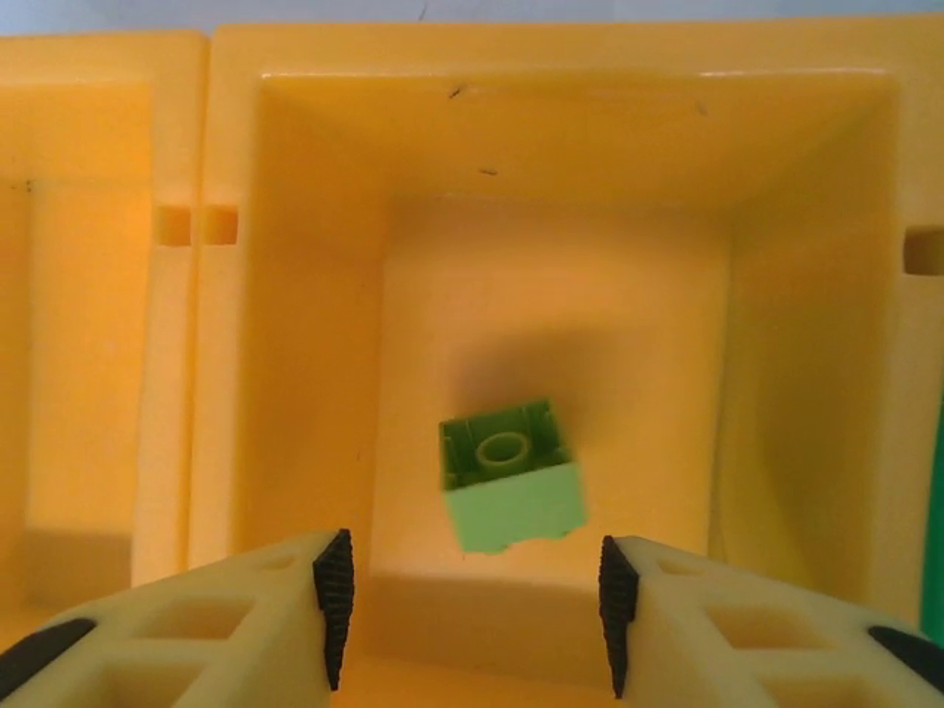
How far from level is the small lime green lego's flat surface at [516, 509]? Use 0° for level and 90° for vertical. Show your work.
Normal (right, down, forward): [-0.03, 0.24, -0.97]
Up: [-0.14, 0.04, -0.99]
Result: 13°
